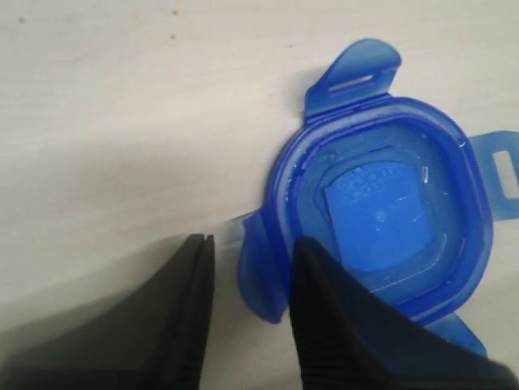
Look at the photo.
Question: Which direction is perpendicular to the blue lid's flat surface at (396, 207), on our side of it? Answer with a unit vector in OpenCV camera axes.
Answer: (0.22, 0.02, -0.98)

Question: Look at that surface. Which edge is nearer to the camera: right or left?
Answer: the left edge

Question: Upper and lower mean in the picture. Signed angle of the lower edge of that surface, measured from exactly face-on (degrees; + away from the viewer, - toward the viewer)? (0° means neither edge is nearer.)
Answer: 3

